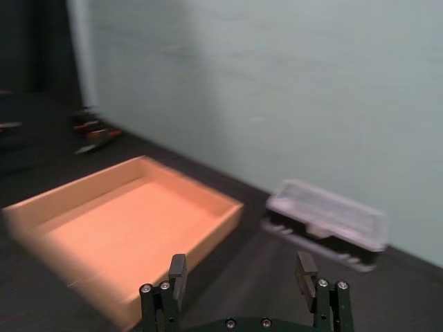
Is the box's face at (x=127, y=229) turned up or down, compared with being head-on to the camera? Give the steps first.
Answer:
Normal (right, down, forward): (0.16, -0.87, -0.47)
Result: up
